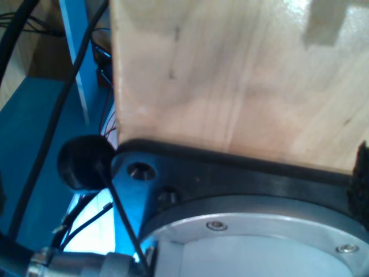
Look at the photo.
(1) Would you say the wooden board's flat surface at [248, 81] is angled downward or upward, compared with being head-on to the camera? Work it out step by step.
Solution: Normal (right, down, forward): x=-0.13, y=0.69, z=-0.71
Result: down
